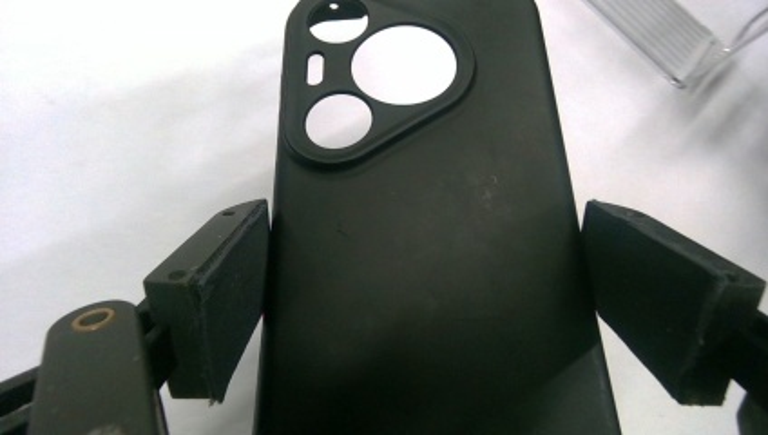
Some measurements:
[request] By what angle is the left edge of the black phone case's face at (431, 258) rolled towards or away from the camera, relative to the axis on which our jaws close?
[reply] away from the camera by 4°
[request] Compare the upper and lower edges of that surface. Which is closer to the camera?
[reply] the lower edge
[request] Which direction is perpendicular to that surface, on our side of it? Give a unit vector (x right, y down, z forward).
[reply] x=-0.06, y=-0.33, z=-0.94
